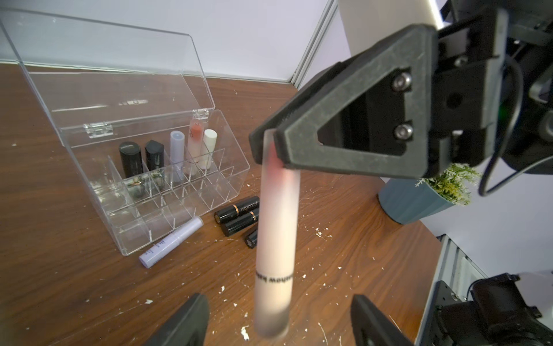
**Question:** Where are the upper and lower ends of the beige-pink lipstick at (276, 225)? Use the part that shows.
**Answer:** (278, 129) and (274, 338)

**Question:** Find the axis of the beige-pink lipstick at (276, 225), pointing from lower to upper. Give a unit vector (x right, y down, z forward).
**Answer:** x=0.02, y=-1.00, z=-0.04

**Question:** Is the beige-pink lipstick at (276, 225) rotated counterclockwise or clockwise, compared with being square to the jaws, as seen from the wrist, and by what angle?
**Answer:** 1° CW

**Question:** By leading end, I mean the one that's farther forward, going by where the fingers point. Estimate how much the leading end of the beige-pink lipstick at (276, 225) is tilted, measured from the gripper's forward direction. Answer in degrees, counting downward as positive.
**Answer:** -69

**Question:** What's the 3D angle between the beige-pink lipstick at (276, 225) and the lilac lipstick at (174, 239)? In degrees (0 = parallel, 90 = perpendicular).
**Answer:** 66°

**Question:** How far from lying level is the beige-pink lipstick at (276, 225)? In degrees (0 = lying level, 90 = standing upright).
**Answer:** 42°

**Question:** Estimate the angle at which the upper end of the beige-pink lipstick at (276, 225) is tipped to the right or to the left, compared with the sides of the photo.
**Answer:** 1° right

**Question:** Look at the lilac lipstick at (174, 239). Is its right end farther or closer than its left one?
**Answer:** Farther

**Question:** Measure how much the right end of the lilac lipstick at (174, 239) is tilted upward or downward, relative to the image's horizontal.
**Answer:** 37° up

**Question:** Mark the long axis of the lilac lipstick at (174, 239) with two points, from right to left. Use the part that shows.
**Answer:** (201, 218) and (142, 264)

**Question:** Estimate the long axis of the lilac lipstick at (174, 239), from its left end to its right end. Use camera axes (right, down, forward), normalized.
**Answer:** x=0.56, y=-0.43, z=0.71

